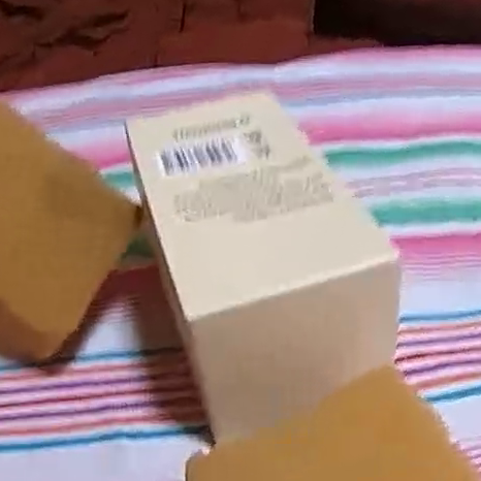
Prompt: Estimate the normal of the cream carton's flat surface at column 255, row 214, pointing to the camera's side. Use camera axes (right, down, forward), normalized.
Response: x=-0.10, y=-0.78, z=-0.61

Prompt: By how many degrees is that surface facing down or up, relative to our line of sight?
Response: Up by 54 deg

